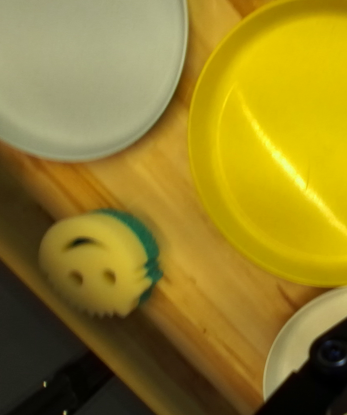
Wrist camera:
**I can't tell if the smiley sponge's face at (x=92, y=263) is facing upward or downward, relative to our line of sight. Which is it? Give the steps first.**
Normal (right, down, forward): x=-0.49, y=0.23, z=-0.84
Result: Down.

